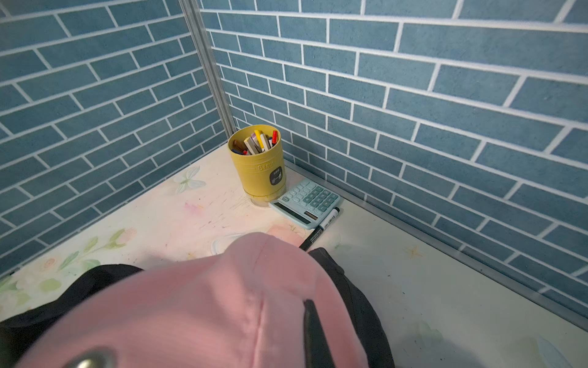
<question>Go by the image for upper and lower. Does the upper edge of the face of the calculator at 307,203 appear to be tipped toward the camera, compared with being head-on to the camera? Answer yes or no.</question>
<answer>No</answer>
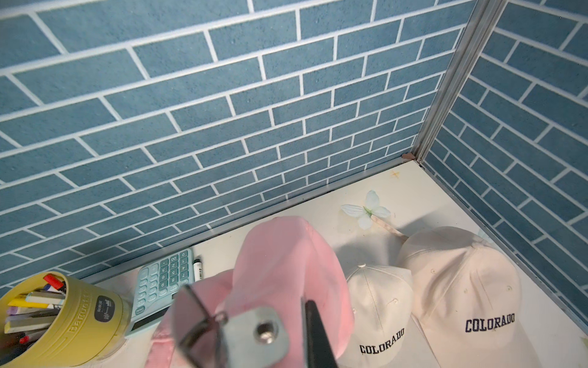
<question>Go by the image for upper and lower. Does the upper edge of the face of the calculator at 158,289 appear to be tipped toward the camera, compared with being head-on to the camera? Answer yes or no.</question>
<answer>No</answer>
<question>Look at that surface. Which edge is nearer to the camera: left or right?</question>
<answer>Right</answer>
